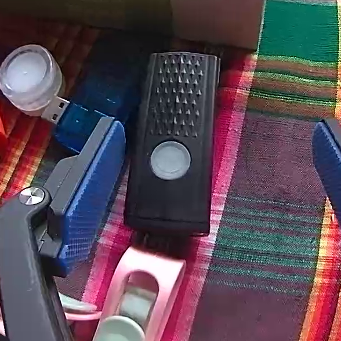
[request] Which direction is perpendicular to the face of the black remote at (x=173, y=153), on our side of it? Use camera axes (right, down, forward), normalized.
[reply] [-0.14, -0.26, -0.96]
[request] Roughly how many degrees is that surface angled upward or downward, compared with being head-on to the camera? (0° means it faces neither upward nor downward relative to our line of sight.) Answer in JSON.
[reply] {"direction": "up", "degrees": 18}
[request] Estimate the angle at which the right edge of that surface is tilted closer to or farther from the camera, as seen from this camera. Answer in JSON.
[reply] {"direction": "closer", "degrees": 8}
